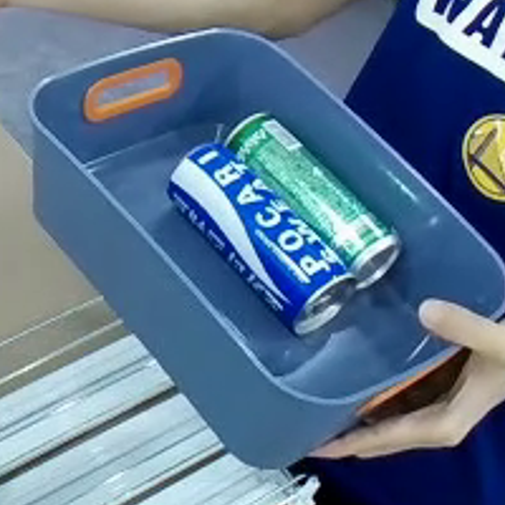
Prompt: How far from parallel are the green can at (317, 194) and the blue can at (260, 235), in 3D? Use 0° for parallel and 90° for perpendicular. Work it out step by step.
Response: Ends: left (241, 122); right (391, 268)
Axis, right to left (right, down, forward): [-0.65, -0.68, 0.35]
Other ends: left (180, 162); right (338, 311)
Other axis, right to left: [-0.67, -0.64, 0.37]
Result: 3°.

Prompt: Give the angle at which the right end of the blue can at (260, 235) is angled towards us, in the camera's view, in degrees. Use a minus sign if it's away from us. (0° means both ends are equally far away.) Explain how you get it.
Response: Ends: right (338, 311); left (180, 162)
Axis, left to right (right, down, forward): [0.67, 0.64, -0.37]
Result: 23

